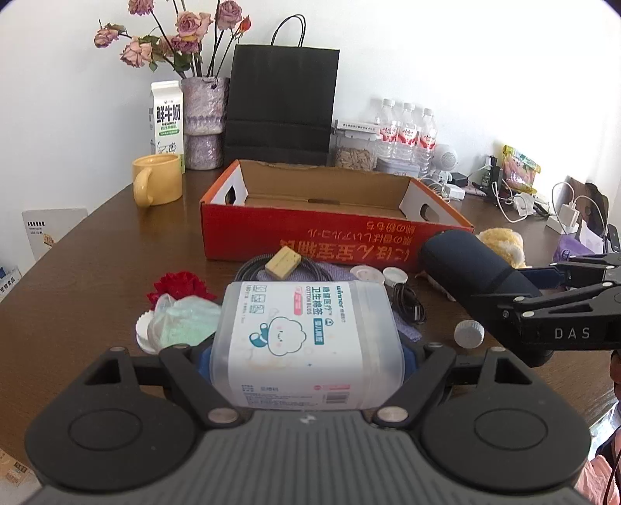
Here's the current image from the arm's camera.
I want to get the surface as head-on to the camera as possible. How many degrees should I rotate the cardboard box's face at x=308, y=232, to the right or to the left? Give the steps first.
Normal (right, down, forward): [0.05, 0.54, -0.84]
Result: turn it 3 degrees to the left
